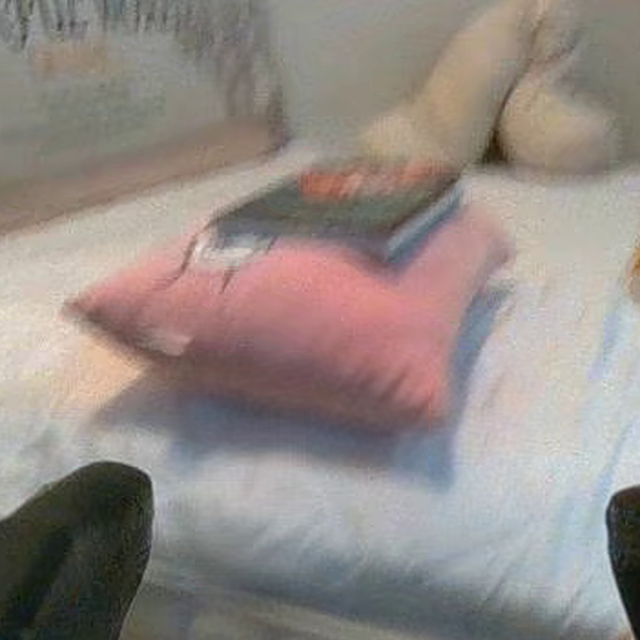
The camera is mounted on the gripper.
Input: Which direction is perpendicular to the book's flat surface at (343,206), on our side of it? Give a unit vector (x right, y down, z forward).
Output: [-0.03, -0.90, -0.43]
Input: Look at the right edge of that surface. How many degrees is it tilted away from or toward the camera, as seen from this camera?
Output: 2 degrees toward
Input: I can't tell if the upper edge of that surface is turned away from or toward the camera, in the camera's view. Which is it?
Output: Away
